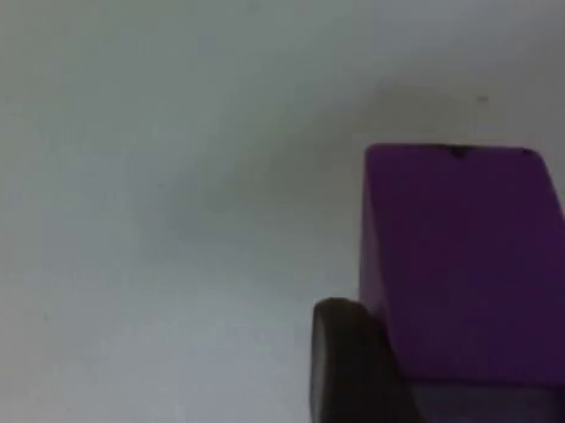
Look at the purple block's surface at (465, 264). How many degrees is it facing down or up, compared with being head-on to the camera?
up by 41 degrees
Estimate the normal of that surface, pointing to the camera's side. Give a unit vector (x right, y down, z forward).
[-0.01, -0.70, -0.72]
